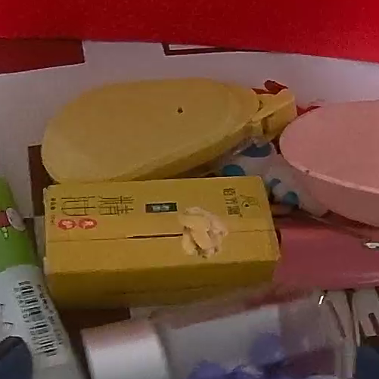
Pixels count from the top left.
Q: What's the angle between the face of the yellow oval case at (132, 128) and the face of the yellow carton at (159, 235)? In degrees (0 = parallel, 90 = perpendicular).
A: 17 degrees
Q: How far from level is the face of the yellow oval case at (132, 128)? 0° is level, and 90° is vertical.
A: 17 degrees
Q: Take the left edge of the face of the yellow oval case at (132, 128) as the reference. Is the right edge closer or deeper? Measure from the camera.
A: closer
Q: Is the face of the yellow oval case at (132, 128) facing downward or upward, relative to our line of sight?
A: up
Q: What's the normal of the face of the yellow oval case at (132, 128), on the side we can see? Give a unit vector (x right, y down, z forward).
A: [-0.15, -0.58, -0.80]
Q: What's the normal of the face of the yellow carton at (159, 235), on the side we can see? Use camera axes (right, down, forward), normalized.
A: [0.12, -0.50, -0.86]
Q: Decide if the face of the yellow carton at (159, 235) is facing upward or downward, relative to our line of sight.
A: up
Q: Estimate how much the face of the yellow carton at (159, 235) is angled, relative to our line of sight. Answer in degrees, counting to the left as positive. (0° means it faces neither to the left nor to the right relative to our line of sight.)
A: -5
